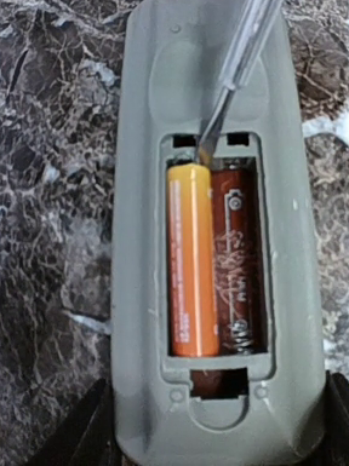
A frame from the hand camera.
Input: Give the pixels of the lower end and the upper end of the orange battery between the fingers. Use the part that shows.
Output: (196, 356) and (187, 164)
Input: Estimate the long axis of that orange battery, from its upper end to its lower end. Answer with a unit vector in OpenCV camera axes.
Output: [0.04, 0.98, -0.18]
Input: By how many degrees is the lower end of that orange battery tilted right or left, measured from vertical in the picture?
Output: 3° right.
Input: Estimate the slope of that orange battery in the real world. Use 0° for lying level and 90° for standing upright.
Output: 2°.
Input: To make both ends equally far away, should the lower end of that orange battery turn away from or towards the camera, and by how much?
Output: Turn it 7° away from the camera.
